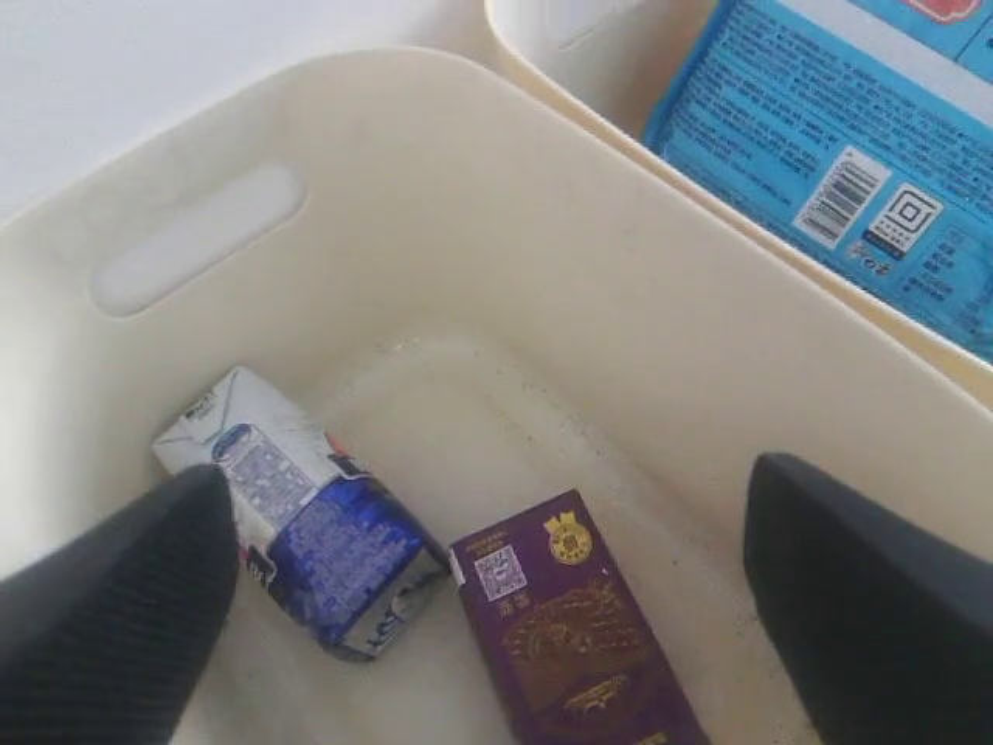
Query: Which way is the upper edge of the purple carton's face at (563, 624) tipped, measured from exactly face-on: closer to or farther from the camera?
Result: Farther from the camera
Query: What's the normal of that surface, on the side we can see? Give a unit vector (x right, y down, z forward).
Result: x=-0.08, y=-0.54, z=-0.84
